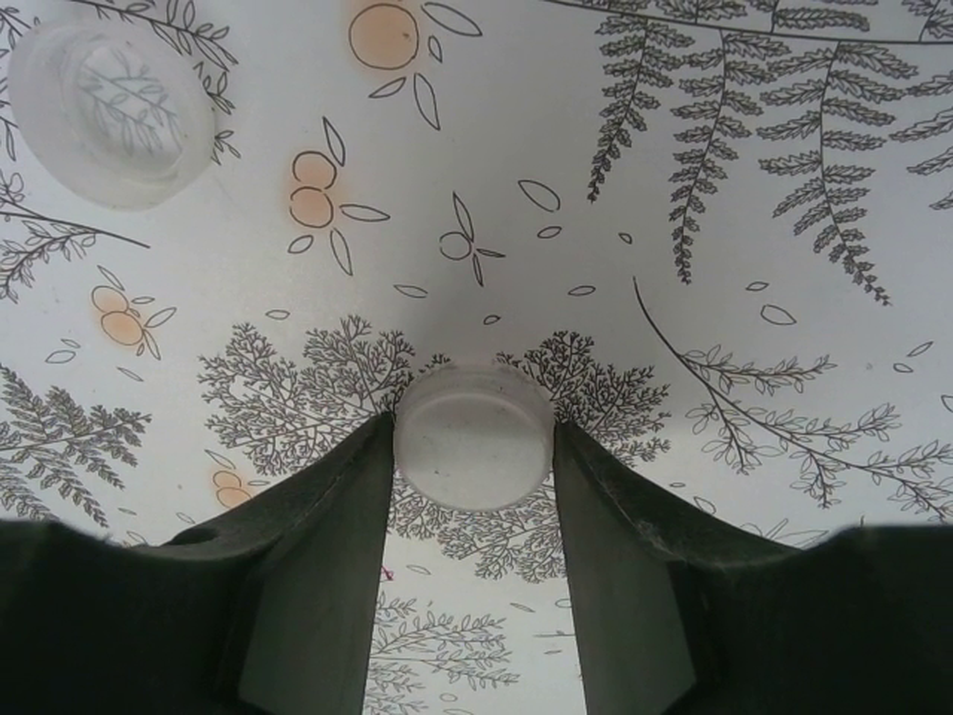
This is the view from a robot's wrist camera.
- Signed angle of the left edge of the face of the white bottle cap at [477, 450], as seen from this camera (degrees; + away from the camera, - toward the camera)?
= 2
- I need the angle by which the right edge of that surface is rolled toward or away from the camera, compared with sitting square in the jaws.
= toward the camera by 1°
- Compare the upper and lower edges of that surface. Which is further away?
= the lower edge
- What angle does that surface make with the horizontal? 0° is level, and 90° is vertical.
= 6°
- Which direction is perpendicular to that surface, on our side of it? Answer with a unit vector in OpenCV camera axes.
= x=-0.03, y=0.45, z=-0.89
